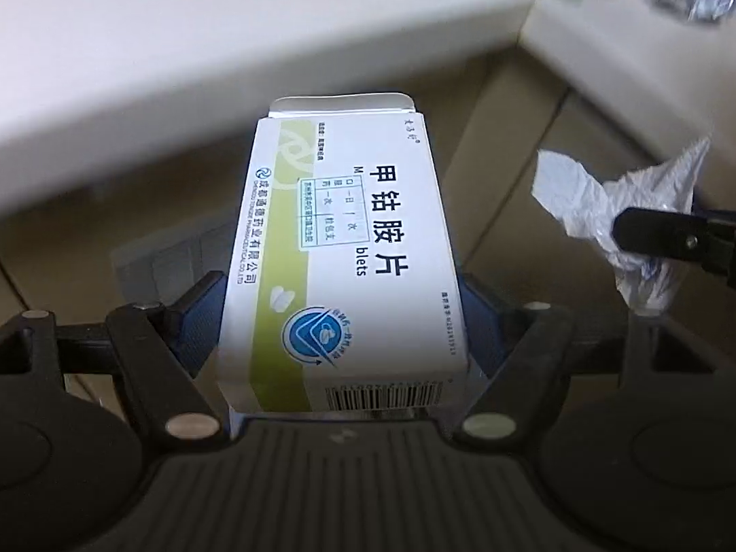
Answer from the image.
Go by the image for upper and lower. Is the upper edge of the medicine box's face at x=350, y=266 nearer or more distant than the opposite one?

more distant

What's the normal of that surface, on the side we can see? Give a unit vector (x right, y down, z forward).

[0.01, -0.59, -0.81]

